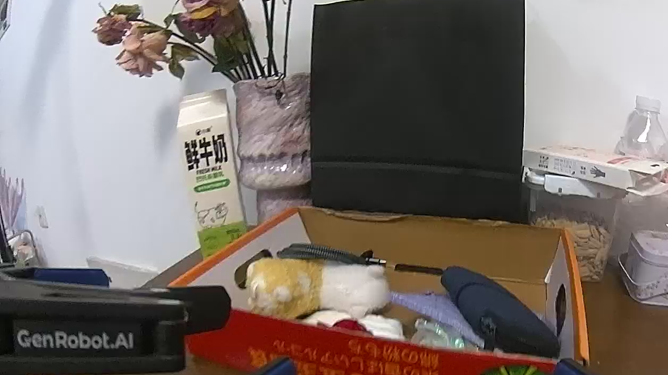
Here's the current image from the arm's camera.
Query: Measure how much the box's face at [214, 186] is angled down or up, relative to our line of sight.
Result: down by 12 degrees
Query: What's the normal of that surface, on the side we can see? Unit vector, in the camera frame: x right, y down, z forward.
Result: (0.19, 0.21, -0.96)
